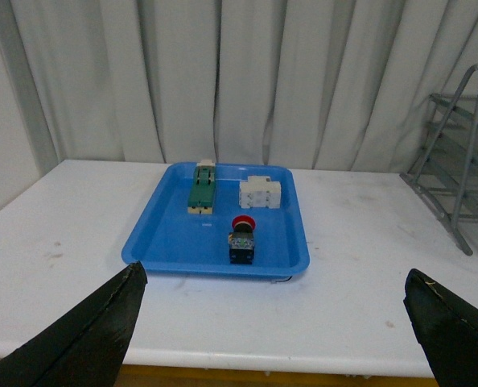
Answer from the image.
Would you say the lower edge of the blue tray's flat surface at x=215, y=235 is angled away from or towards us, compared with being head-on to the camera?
towards
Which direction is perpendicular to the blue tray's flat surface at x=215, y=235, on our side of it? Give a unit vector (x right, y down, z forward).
x=0.03, y=-0.86, z=-0.52
